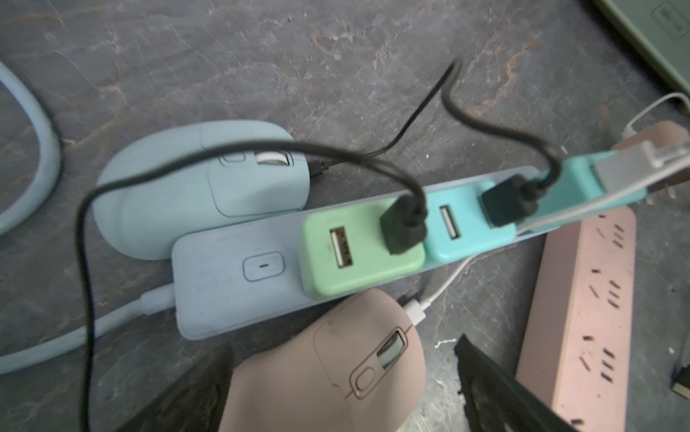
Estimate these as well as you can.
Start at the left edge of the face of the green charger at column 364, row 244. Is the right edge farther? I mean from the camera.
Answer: yes
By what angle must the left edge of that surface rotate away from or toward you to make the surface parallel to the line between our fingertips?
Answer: turn it away from me by 10 deg
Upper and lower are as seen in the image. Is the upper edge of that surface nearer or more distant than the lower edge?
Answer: more distant
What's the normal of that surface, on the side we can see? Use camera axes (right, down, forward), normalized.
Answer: x=0.17, y=-0.29, z=-0.94
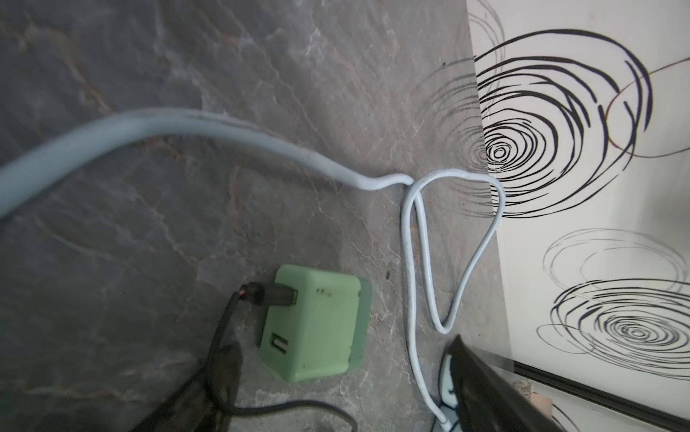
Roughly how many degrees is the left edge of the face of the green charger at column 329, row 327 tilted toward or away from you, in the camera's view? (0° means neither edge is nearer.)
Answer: toward by 43 deg
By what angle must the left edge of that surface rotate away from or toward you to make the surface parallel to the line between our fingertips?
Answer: turn it away from me by 43 deg
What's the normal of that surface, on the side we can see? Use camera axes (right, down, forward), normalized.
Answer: x=0.69, y=0.02, z=-0.73
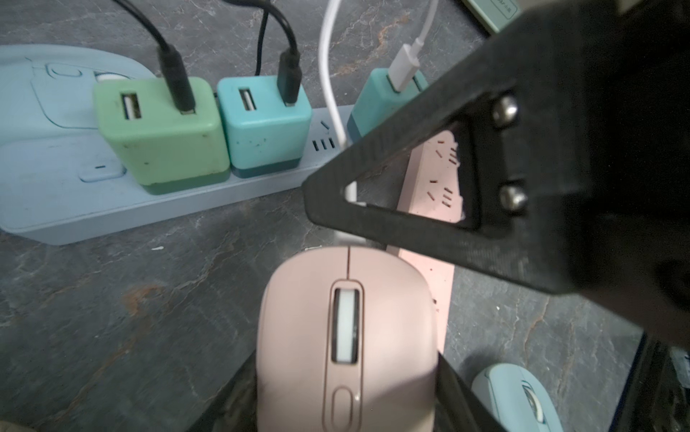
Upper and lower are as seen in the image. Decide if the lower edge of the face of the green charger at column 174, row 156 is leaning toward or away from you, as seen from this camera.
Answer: away
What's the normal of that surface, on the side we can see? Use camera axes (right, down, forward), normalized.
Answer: x=0.38, y=0.89, z=-0.24
